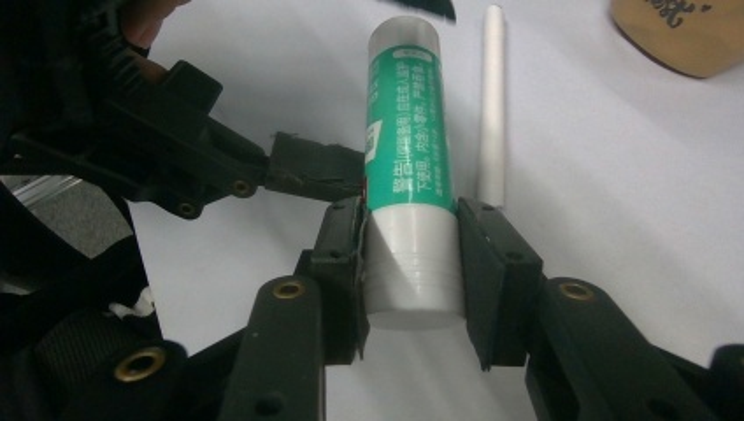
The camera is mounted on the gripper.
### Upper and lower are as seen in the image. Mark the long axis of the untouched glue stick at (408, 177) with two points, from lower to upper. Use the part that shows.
(413, 328) and (401, 16)

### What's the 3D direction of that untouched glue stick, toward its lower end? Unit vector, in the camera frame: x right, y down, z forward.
[-0.01, 0.90, -0.44]

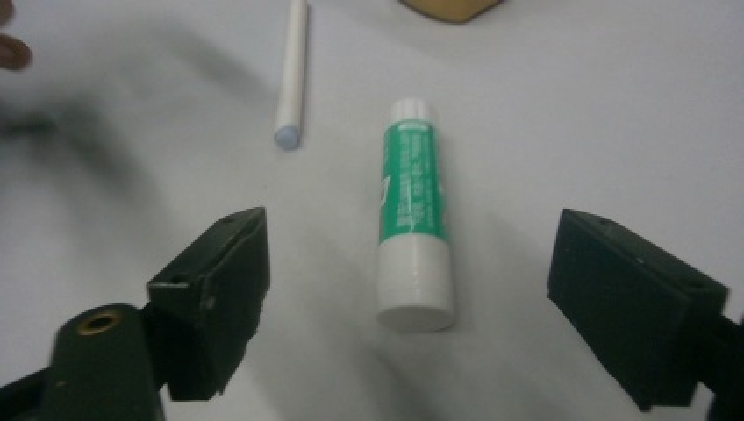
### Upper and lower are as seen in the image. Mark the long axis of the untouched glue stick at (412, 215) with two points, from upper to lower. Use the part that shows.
(411, 98) and (413, 332)

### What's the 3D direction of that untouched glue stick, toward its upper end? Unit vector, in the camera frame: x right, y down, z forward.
[0.05, -0.83, 0.56]

